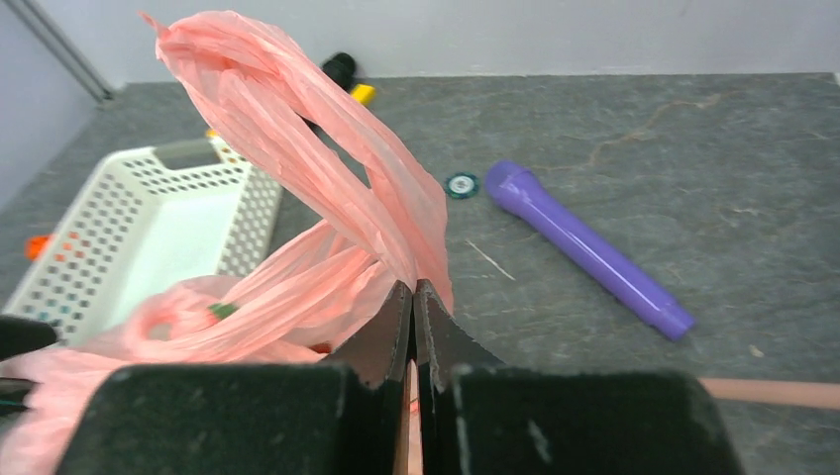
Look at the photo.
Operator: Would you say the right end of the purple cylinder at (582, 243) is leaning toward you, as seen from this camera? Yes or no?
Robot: Yes
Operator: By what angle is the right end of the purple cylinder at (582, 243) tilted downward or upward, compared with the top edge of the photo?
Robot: 40 degrees down
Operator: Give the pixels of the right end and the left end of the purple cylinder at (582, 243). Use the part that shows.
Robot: (687, 330) and (490, 168)
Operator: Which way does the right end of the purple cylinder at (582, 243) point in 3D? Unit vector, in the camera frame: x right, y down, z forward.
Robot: x=0.59, y=0.63, z=-0.51
